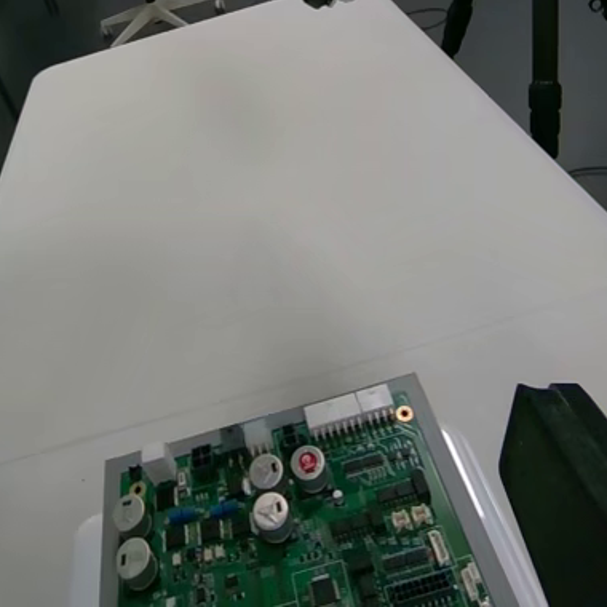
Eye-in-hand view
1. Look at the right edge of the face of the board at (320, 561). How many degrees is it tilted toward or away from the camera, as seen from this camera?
10 deg toward
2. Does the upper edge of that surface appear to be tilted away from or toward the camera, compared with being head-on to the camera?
Away
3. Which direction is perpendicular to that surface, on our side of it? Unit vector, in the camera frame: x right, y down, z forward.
(-0.19, -0.60, -0.77)
